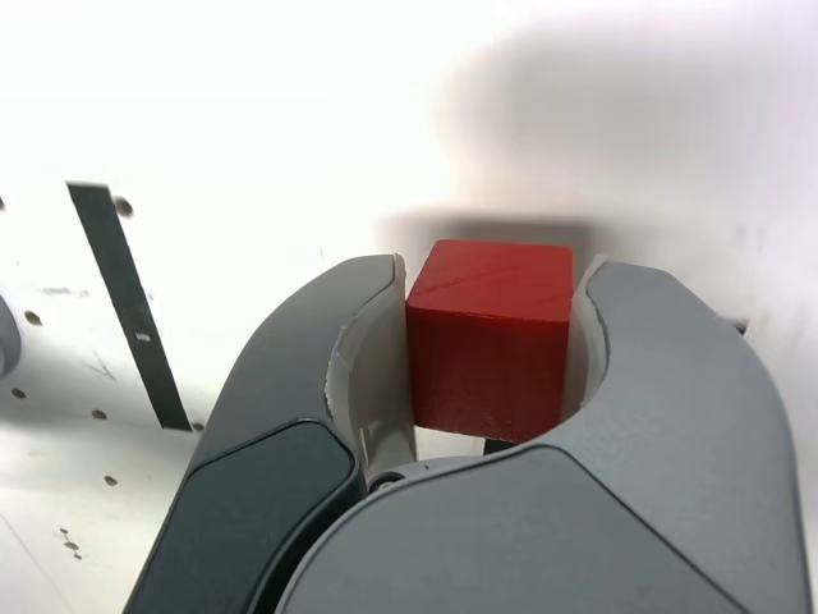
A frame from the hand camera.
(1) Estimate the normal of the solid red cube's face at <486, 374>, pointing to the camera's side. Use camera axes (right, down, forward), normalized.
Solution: (-0.23, 0.44, -0.87)
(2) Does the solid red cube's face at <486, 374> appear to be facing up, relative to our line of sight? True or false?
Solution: False.
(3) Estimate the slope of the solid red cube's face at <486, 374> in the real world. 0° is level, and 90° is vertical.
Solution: 8°.
